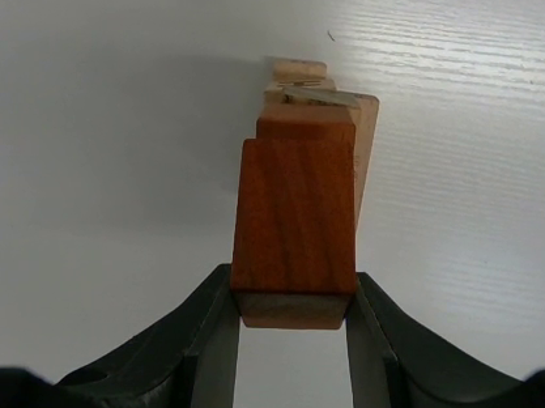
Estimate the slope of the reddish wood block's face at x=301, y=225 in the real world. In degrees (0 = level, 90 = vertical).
44°
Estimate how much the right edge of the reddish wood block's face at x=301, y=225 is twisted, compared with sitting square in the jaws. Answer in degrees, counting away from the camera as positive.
3
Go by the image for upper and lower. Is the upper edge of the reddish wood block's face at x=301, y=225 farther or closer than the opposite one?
Farther
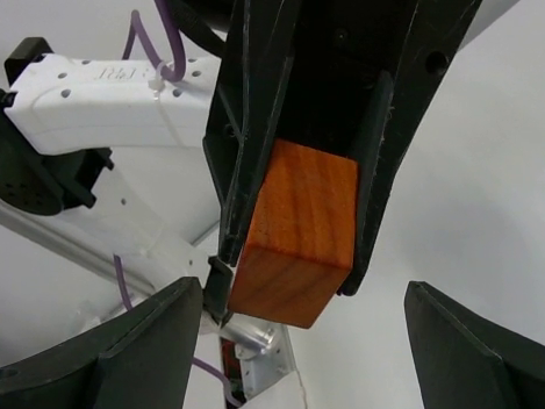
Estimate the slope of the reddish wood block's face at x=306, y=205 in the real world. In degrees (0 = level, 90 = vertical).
53°
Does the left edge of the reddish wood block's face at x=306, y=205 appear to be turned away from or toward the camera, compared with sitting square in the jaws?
Toward
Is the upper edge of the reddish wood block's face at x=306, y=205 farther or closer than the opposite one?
Farther
